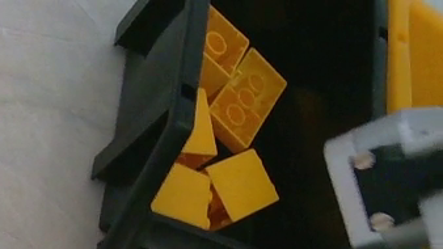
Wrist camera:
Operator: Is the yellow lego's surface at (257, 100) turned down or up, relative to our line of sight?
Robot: Up
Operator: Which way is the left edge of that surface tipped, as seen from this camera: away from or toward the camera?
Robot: Toward
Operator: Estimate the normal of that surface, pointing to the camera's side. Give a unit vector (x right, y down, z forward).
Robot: (0.61, -0.43, -0.66)
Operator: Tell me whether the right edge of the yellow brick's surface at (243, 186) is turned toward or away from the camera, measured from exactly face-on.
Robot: Away
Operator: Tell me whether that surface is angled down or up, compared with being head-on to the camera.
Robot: Up
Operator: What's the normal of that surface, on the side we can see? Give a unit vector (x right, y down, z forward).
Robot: (0.63, -0.43, -0.65)
